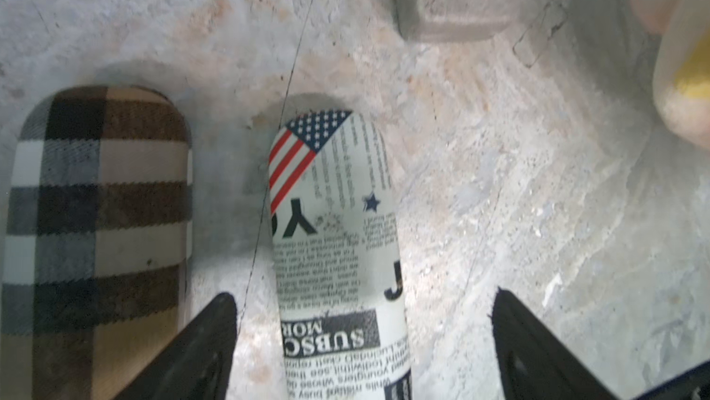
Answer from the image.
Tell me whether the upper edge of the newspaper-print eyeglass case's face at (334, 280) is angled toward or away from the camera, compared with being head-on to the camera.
toward
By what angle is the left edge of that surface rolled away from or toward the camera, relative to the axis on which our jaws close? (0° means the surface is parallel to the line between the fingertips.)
3° toward
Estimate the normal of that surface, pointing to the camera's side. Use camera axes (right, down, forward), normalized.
[0.03, 0.15, -0.99]
